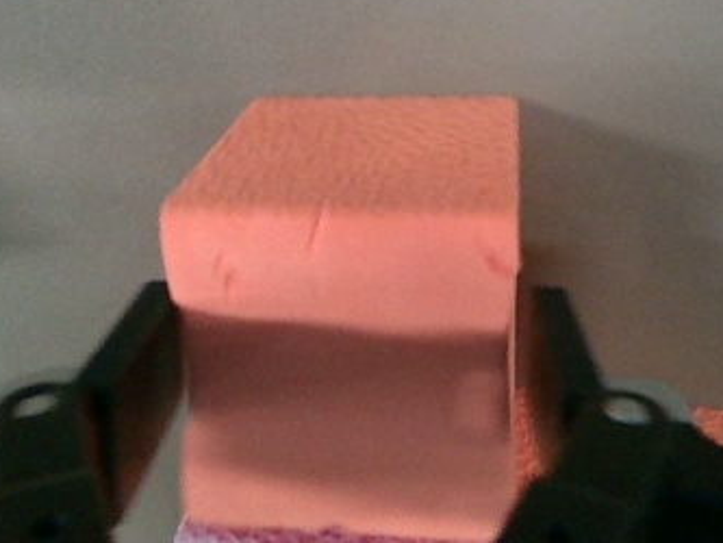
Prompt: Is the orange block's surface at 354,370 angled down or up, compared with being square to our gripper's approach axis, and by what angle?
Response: 7° down.

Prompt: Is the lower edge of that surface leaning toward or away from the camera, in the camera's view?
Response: Away.

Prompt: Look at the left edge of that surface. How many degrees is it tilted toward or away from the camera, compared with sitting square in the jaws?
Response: 7° away.

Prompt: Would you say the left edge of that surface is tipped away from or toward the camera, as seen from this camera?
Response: Away.

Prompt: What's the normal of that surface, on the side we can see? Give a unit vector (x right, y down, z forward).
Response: (-0.18, 0.46, -0.87)

